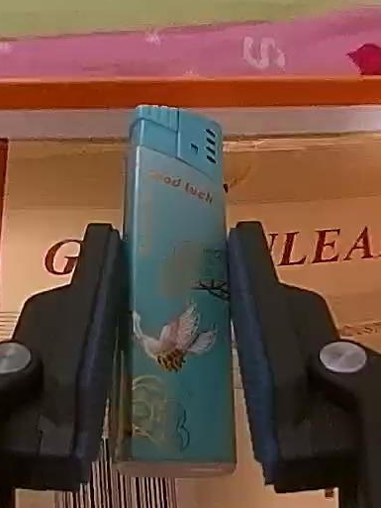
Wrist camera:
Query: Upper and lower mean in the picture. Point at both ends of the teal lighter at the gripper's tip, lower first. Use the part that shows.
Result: (171,473) and (179,106)
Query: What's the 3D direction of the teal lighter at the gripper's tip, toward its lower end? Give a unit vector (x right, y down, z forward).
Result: x=-0.01, y=0.91, z=-0.42
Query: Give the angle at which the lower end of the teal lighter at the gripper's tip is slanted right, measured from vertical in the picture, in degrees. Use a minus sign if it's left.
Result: -1
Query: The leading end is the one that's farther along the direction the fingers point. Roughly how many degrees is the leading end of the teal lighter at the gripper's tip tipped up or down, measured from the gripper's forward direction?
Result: up by 34°
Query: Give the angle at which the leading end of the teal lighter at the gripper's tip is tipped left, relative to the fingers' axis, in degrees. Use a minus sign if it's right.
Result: -1
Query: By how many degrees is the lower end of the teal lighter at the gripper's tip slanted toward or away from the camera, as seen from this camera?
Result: toward by 24°
